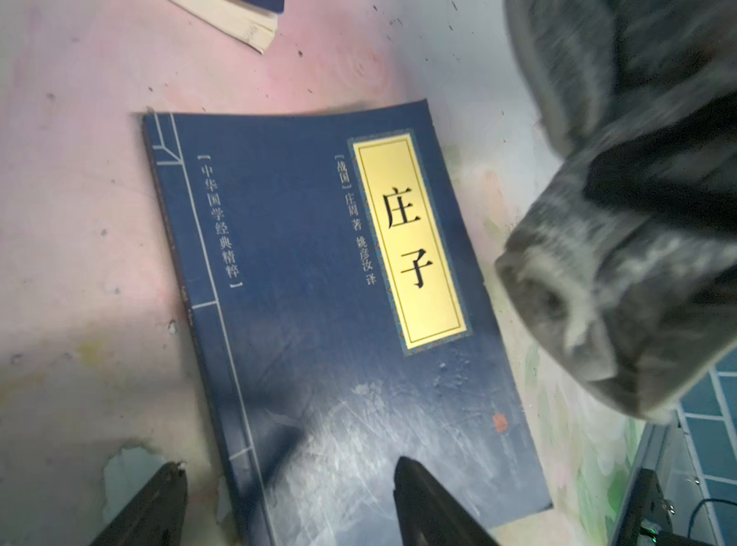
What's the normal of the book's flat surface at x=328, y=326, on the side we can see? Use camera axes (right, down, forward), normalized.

x=0.55, y=-0.23, z=-0.80

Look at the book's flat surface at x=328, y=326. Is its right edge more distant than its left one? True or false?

true

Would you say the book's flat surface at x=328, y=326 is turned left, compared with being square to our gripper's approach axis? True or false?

false

